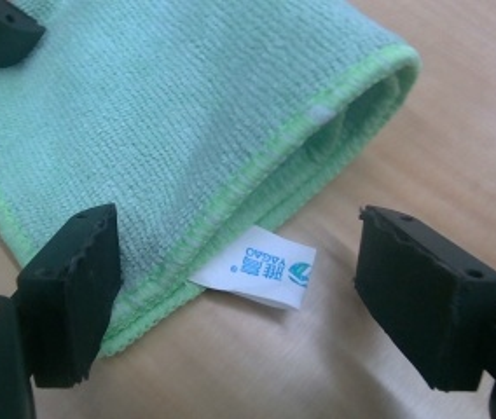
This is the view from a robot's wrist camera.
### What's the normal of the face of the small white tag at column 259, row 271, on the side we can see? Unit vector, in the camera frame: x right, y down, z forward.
[0.06, -0.39, -0.92]

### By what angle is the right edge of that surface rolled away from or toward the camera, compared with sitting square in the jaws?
Toward the camera by 3 degrees

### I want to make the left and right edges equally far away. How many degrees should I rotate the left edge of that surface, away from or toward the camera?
Turn it away from the camera by 5 degrees

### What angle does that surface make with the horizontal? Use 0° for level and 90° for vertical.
1 degree

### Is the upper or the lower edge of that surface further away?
The upper edge

